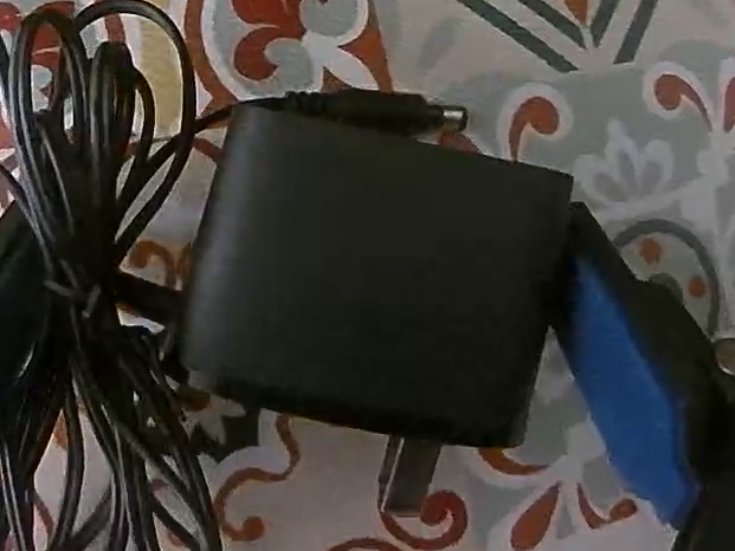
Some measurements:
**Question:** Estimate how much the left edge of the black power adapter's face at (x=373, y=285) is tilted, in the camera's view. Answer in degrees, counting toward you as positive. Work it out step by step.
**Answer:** Normal (right, down, forward): (0.08, 0.05, -1.00)
Result: 5

